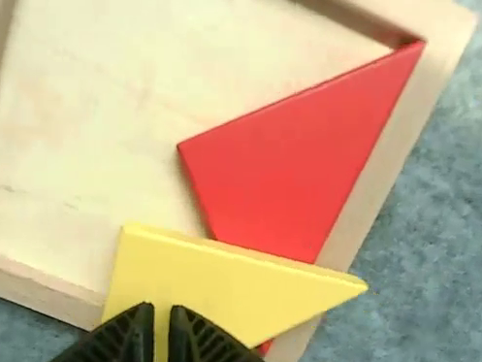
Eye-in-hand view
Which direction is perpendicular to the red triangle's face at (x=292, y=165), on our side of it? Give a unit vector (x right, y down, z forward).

(0.13, 0.12, -0.98)

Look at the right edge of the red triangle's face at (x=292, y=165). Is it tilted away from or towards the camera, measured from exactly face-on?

away

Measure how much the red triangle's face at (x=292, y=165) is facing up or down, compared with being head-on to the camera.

5 degrees down

